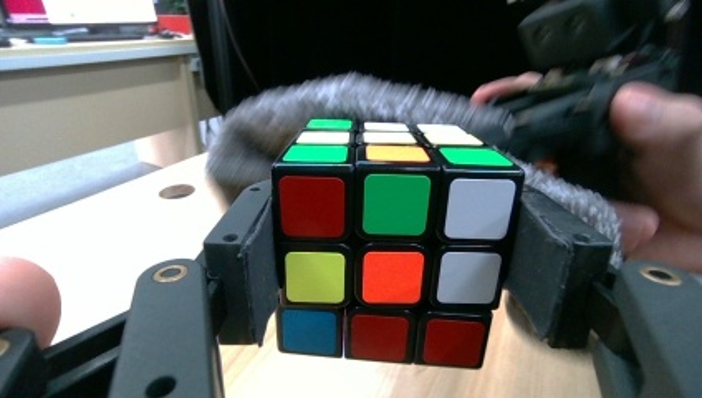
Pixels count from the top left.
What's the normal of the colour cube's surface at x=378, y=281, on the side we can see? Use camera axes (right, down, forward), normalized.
x=-0.07, y=0.36, z=-0.93
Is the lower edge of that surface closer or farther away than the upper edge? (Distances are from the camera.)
farther away
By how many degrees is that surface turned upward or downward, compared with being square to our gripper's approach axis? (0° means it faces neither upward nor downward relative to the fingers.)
down by 4 degrees
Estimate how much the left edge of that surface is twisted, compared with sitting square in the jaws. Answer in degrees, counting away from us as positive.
4
